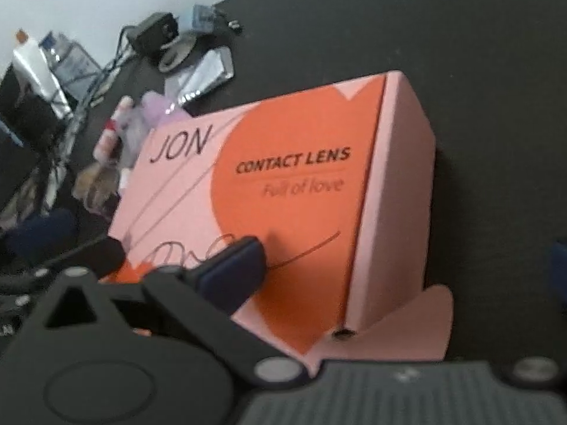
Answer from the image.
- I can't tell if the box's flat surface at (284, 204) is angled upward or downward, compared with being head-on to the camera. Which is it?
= Up.
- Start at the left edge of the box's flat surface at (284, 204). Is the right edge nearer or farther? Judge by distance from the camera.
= Nearer.
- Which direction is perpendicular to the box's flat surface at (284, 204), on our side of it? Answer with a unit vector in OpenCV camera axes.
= (-0.56, -0.45, -0.69)
